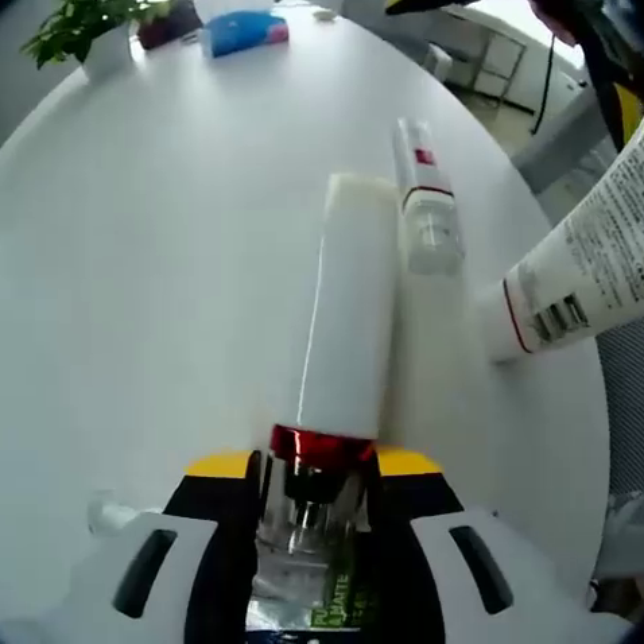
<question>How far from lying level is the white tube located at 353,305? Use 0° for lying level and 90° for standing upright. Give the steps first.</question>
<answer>Ends: upper 363,176; lower 336,434
Axis, lower to upper (right, down, forward): x=0.14, y=-0.93, z=0.33
Up: x=0.04, y=-0.32, z=-0.95
Result: 1 deg</answer>
